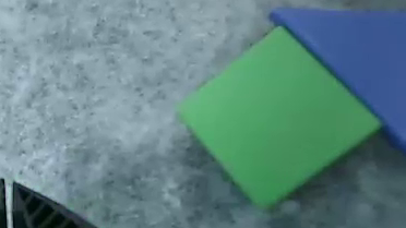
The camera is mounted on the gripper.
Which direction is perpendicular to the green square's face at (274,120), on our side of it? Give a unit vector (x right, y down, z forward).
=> [0.03, -0.18, -0.98]
